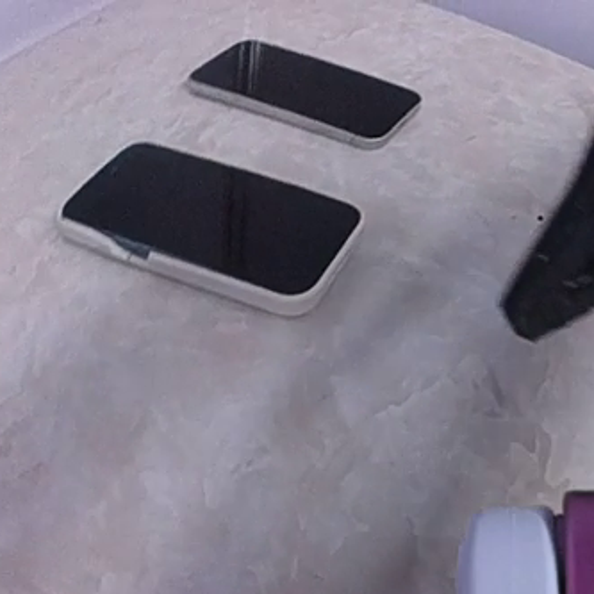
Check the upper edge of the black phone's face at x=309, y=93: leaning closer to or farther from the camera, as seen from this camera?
farther

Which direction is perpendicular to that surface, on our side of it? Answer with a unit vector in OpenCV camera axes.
[-0.01, -0.66, -0.75]

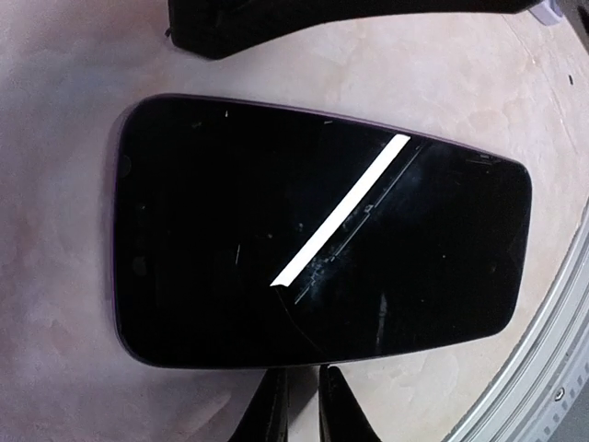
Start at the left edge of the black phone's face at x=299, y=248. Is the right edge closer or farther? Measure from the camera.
farther

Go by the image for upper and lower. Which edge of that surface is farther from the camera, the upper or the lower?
lower

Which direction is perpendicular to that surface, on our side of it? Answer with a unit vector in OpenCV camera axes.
[0.25, 0.07, -0.97]

